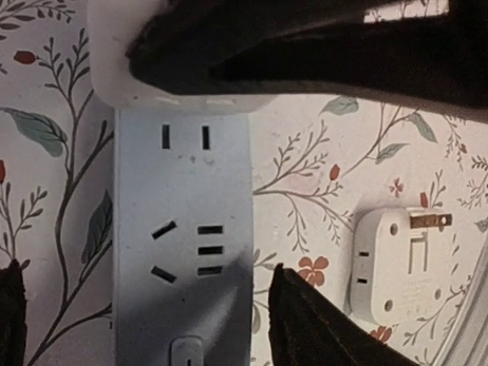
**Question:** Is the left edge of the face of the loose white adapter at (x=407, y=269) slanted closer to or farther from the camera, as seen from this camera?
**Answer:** Closer.

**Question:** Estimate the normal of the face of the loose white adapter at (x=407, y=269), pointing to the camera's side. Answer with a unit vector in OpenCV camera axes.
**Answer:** x=0.39, y=-0.10, z=-0.91

